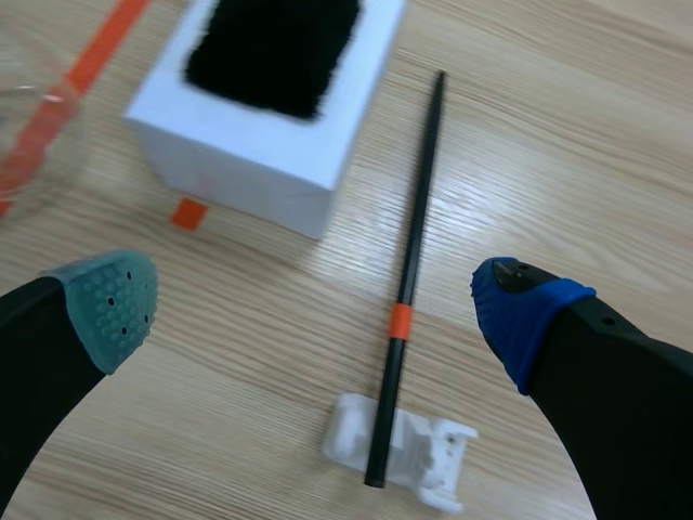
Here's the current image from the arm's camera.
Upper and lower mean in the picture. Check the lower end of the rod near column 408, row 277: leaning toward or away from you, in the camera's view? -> toward me
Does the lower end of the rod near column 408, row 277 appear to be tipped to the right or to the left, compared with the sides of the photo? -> to the left
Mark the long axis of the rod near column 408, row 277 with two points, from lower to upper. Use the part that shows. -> column 373, row 487 and column 441, row 71
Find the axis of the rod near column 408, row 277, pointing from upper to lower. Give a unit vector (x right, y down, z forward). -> x=-0.21, y=0.89, z=-0.41
